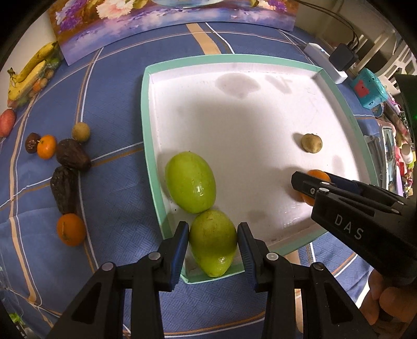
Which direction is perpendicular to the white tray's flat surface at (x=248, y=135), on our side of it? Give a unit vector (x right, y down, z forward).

[0.07, -0.26, -0.96]

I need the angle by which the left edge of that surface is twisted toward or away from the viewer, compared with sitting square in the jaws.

Toward the viewer by 4°.

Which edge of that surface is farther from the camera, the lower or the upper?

The upper edge.

